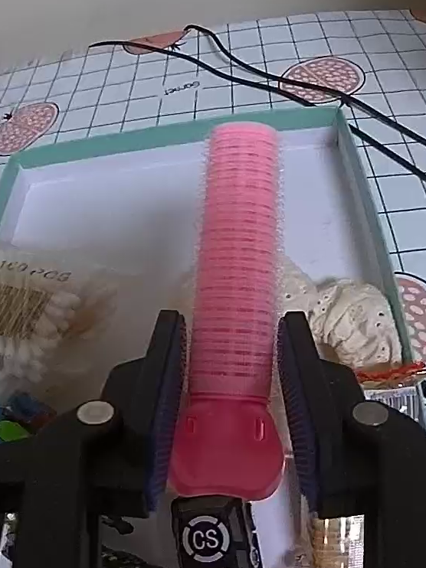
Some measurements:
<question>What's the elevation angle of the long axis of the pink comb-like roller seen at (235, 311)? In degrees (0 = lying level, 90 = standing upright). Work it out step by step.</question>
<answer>Ends: upper (248, 122); lower (221, 498)
Axis, lower to upper (right, down, forward): [0.09, -0.95, 0.31]
Up: [-0.18, -0.52, -0.84]
Result: 12°</answer>
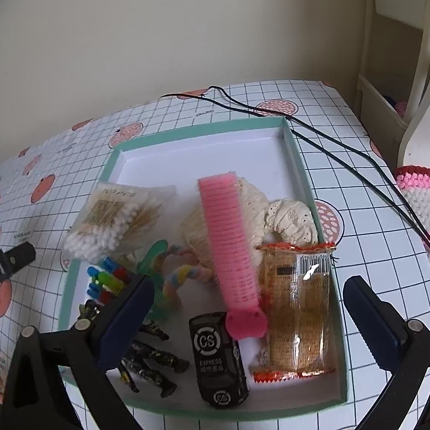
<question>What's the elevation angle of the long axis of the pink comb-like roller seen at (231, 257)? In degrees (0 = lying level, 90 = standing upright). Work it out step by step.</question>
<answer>Ends: upper (215, 175); lower (249, 339)
Axis, lower to upper (right, down, forward): [-0.19, -0.96, -0.20]
Up: [-0.21, -0.57, -0.80]
Result: 48°</answer>
